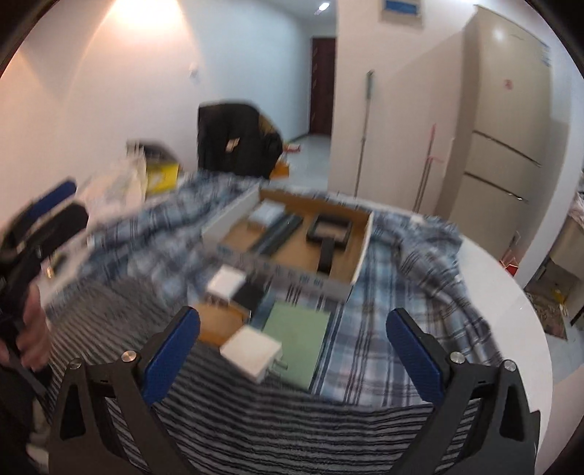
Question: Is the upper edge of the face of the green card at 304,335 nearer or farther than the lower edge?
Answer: farther

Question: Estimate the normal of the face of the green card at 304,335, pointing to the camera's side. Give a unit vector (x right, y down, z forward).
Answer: x=-0.03, y=-0.79, z=-0.61

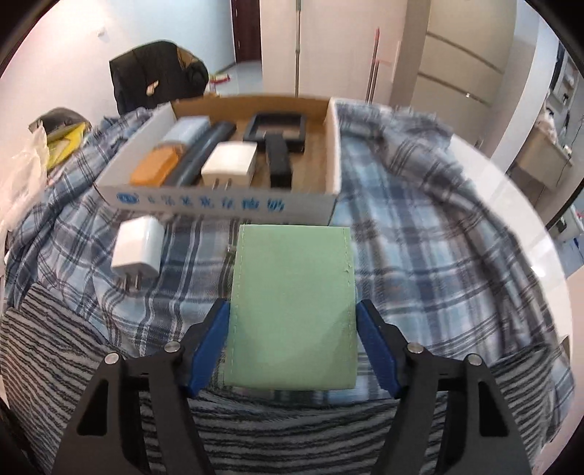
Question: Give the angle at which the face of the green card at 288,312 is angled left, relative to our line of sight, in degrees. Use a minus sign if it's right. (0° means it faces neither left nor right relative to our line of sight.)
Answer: 2

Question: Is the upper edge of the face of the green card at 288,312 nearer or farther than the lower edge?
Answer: farther

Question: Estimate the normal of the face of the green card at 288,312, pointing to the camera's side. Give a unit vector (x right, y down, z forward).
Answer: x=-0.02, y=-0.49, z=-0.87

